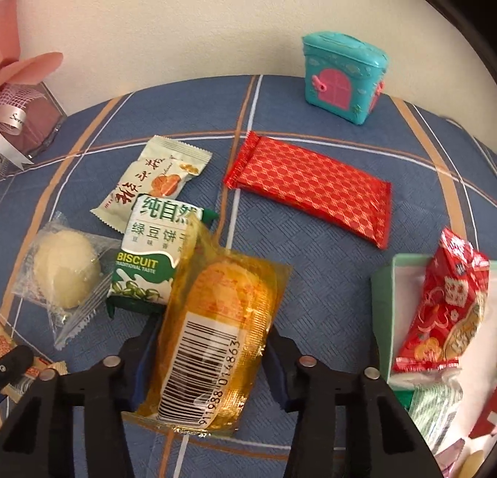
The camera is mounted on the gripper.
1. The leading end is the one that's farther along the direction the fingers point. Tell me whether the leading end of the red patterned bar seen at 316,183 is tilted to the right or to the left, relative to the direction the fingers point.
Left
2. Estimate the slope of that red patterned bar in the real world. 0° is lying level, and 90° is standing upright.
3°
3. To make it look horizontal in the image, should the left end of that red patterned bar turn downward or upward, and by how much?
Turn it down by 22°
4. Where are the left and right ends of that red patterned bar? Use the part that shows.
230,154 and 396,223
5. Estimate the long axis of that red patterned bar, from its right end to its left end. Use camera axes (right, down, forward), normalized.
[-0.91, -0.38, 0.18]
